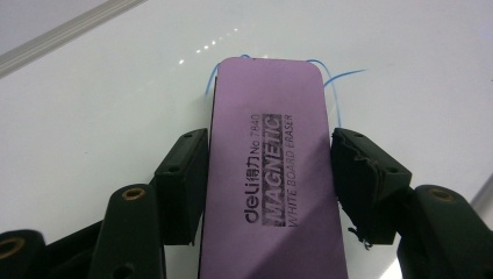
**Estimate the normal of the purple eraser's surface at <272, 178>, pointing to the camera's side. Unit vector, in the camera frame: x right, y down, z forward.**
(0.04, -0.42, -0.91)

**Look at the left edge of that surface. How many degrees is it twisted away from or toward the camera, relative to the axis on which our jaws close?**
2° toward the camera

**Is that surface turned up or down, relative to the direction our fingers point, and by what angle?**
42° up

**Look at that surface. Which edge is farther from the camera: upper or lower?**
The upper edge

